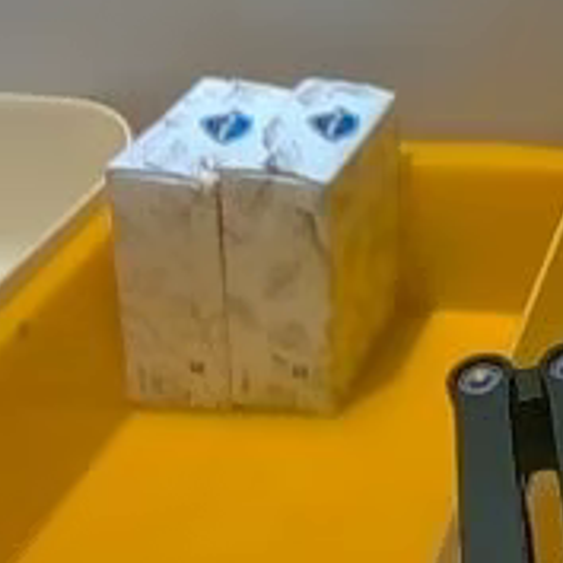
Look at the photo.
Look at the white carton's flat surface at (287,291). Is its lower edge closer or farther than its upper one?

Farther

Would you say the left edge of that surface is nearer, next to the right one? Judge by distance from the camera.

Nope

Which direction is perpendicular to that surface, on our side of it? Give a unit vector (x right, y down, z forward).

x=-0.35, y=0.59, z=-0.72

